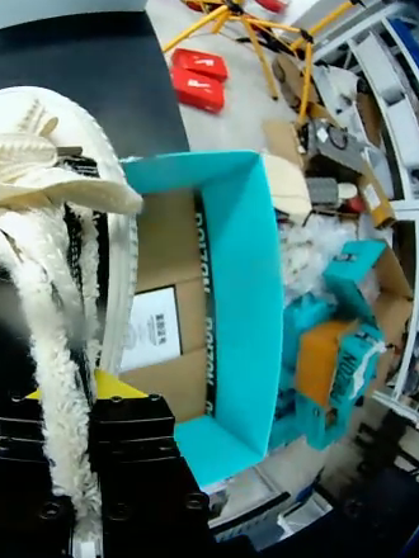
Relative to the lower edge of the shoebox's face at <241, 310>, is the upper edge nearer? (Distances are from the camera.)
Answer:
Yes
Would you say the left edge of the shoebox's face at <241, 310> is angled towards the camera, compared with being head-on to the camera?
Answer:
No
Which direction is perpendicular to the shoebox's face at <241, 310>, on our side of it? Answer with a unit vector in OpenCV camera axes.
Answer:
(-0.76, 0.19, -0.62)
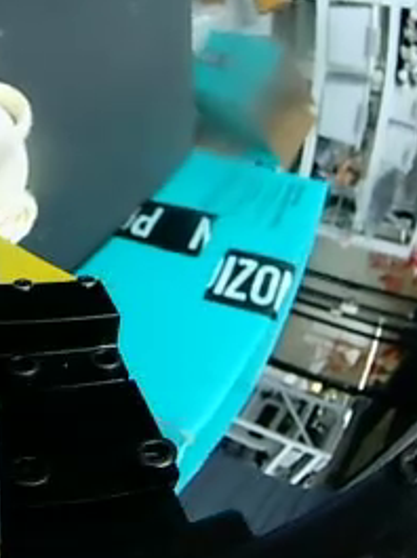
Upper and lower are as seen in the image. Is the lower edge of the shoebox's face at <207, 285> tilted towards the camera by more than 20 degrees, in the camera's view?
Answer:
Yes
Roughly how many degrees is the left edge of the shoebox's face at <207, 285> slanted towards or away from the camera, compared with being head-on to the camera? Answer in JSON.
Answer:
{"direction": "towards", "degrees": 7}
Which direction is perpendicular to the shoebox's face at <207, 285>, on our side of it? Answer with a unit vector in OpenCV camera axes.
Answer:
(0.09, -0.66, -0.75)
